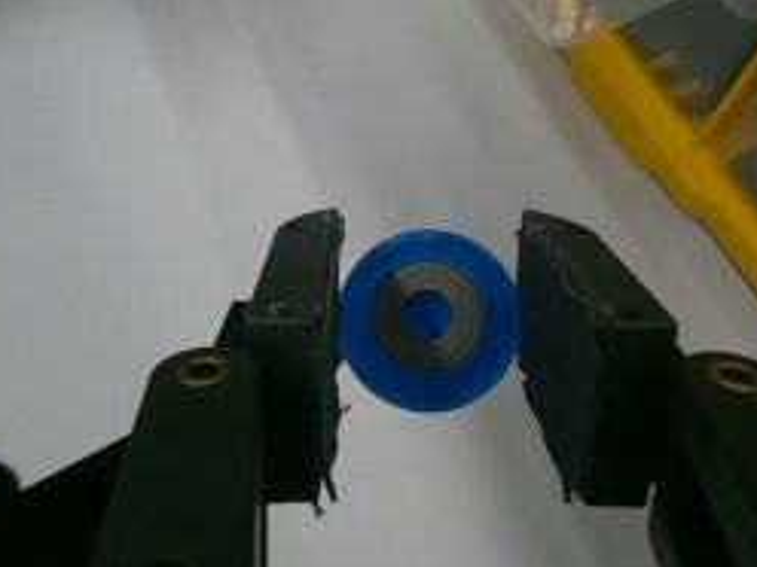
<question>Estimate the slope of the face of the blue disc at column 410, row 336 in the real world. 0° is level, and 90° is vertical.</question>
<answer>15 deg</answer>
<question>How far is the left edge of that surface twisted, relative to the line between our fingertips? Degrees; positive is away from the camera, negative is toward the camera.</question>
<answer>3</answer>
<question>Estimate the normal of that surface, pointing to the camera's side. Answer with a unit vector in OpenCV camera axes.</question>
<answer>x=-0.03, y=-0.08, z=-1.00</answer>
